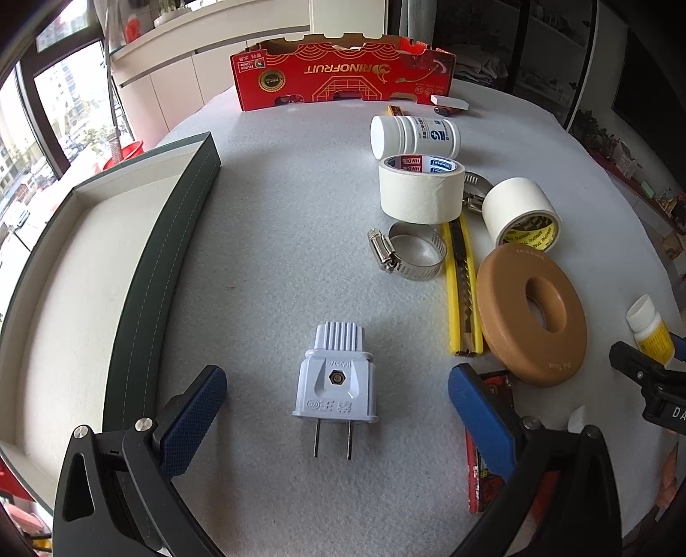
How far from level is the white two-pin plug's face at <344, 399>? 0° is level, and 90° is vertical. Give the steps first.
Normal (right, down, forward): [-0.02, -0.59, -0.81]
Up: [0.00, -0.55, -0.84]
Result: 3 degrees.
